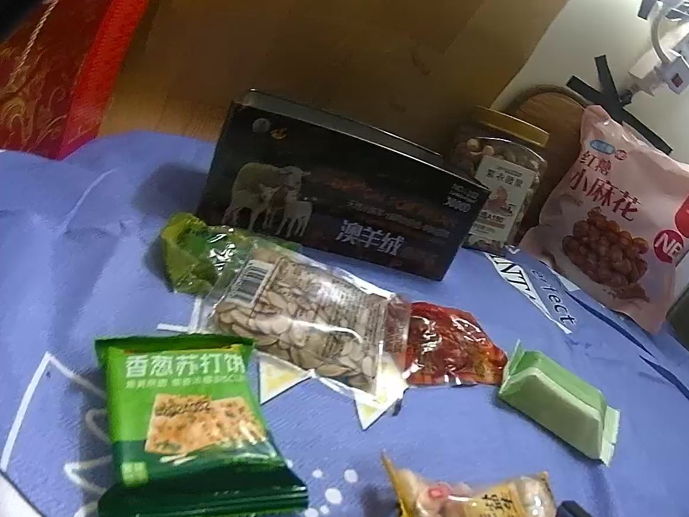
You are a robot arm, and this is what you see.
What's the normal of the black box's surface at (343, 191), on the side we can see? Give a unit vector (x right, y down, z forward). x=0.17, y=0.44, z=-0.88
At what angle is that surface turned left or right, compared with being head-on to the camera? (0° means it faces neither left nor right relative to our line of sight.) right by 9 deg
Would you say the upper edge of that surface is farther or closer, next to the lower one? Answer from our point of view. closer
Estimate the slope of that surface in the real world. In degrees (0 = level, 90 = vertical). 86 deg
